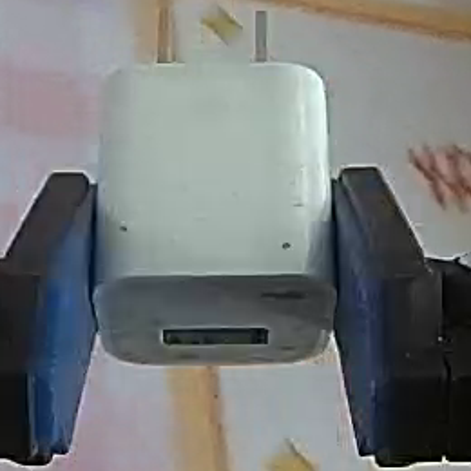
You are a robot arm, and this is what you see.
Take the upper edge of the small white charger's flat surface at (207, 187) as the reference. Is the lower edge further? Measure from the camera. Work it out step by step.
Normal (right, down, forward): [-0.03, -0.52, -0.85]
Result: no
